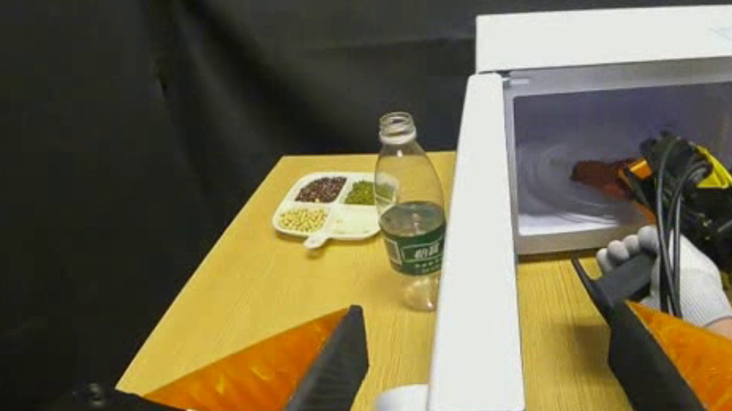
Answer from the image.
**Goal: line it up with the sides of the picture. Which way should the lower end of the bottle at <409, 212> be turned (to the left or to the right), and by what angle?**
turn it 9° left

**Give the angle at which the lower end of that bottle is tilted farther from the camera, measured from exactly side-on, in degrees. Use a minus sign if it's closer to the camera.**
26

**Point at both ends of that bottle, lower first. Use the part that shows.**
<426, 310> and <395, 112>

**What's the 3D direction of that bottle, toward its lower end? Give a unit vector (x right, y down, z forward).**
[0.14, 0.91, 0.40]

